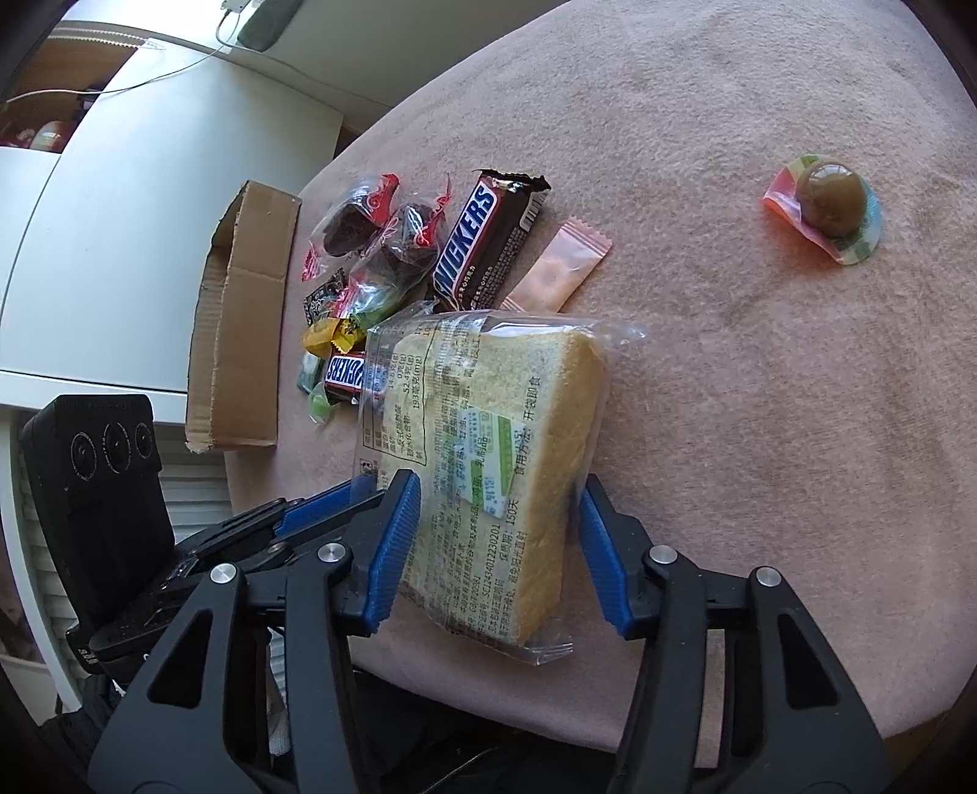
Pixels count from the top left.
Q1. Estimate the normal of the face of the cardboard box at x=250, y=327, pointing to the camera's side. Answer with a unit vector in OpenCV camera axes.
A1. x=0.86, y=-0.10, z=-0.50

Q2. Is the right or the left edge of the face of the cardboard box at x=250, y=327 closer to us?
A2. Left.

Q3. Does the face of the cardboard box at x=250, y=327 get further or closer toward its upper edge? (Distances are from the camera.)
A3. Further.

